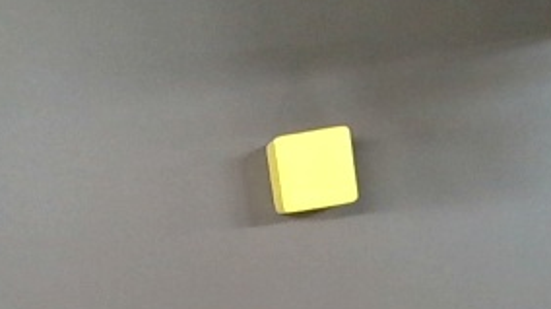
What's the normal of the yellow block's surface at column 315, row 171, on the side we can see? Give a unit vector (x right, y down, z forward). (0.09, -0.09, -0.99)
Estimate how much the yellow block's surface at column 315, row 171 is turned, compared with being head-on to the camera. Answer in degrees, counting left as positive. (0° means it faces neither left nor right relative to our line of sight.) -8
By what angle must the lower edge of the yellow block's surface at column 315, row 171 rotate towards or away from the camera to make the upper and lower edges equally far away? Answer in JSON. {"turn": "away", "degrees": 4}
